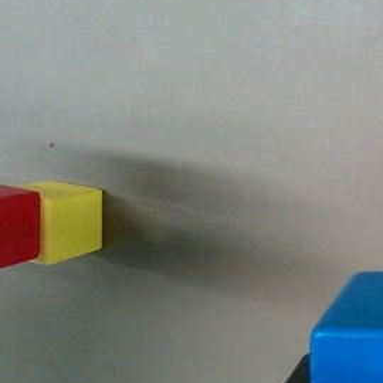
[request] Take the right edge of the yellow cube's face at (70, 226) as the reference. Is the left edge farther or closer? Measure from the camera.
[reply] closer
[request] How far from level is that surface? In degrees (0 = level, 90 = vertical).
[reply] 88 deg
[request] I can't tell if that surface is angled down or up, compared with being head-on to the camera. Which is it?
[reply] down
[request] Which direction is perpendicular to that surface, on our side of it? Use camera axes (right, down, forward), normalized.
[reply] x=0.79, y=0.12, z=-0.60
